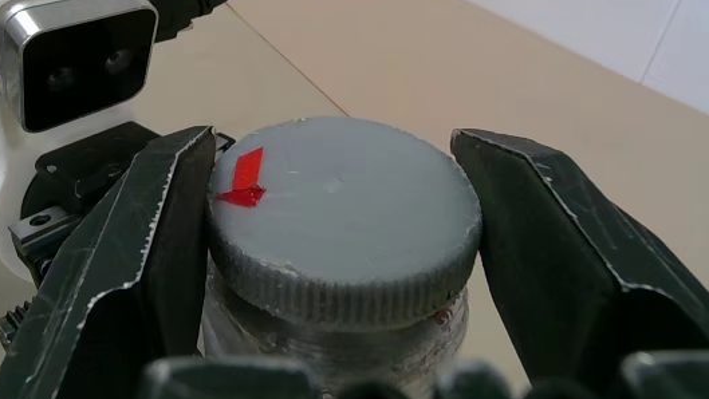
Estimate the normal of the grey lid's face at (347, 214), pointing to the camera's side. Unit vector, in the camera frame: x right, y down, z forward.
(0.07, -0.77, -0.63)

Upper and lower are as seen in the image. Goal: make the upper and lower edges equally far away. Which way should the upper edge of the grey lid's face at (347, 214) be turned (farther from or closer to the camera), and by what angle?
Turn it 49 degrees closer to the camera

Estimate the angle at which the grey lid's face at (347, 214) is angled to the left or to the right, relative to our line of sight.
6 degrees right

